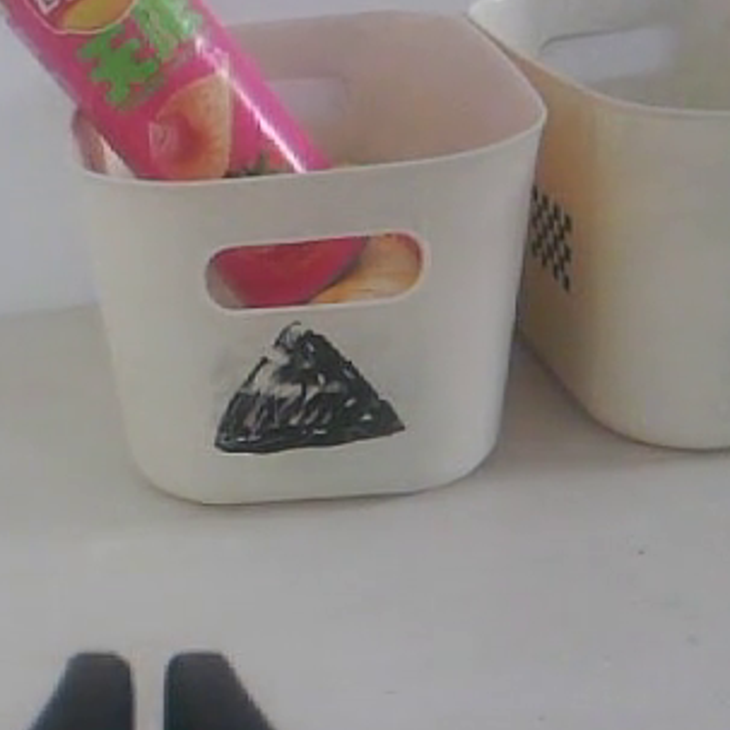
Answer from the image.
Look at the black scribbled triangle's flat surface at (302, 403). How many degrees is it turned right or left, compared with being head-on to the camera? right by 7 degrees
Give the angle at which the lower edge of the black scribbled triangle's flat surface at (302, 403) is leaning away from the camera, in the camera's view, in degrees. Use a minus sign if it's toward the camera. 35
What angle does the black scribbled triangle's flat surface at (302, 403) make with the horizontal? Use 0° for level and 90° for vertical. 84 degrees
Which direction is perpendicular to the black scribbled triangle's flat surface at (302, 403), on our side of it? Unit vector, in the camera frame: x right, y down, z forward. [0.14, 0.55, -0.82]
